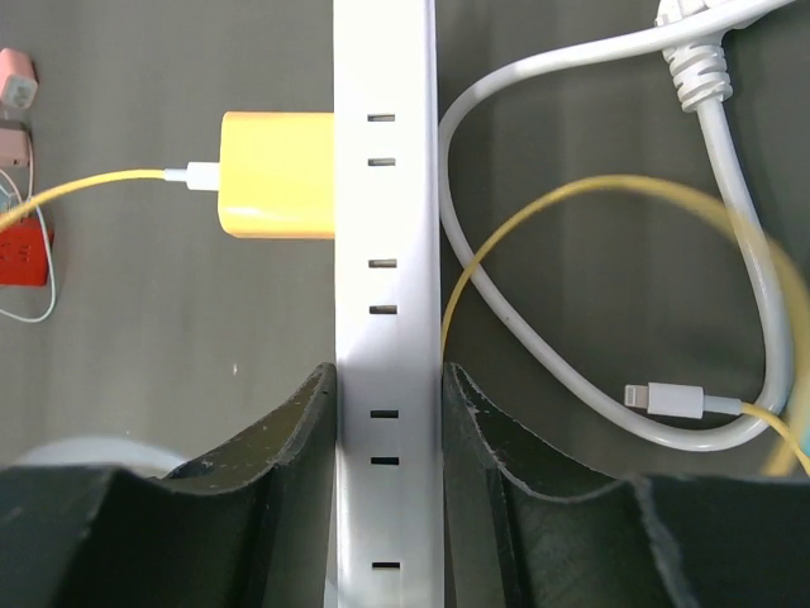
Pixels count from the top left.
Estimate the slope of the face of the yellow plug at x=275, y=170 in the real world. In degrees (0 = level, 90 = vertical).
32 deg
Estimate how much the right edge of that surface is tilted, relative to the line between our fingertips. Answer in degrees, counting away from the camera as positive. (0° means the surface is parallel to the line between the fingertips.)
-6
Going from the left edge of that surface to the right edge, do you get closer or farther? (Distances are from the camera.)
Closer
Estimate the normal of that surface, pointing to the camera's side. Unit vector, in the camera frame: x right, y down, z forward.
[-0.10, 0.00, -1.00]
